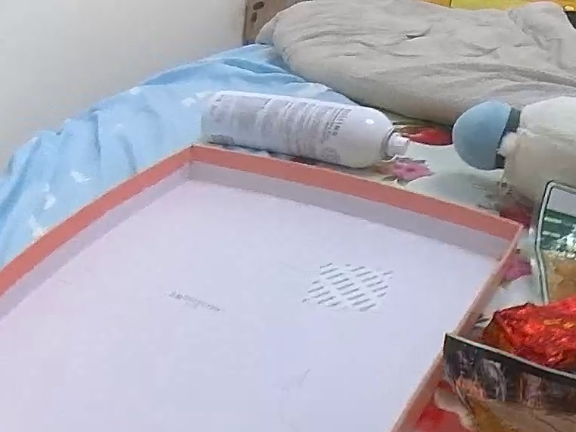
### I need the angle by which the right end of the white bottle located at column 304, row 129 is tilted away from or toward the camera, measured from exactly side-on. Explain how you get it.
Ends: right column 406, row 150; left column 203, row 115
Axis, left to right (right, down, forward): (0.84, 0.24, -0.49)
Result: toward by 32°

